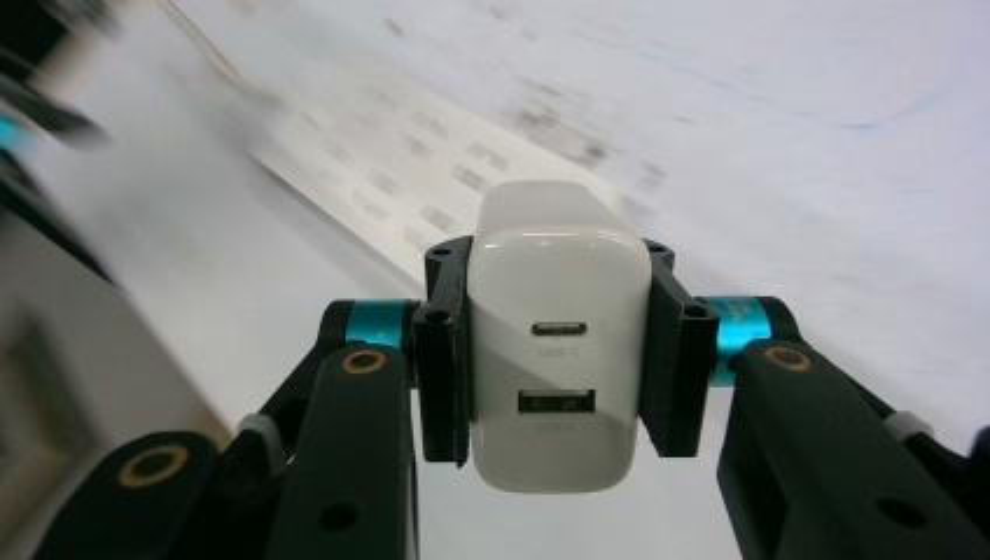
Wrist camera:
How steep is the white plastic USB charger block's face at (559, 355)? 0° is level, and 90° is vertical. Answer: 39 deg
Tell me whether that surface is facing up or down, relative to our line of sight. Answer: down
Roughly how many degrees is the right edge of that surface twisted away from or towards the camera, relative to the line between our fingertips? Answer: towards by 1 deg
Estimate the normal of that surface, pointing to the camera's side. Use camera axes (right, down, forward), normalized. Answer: [-0.01, 0.29, -0.96]
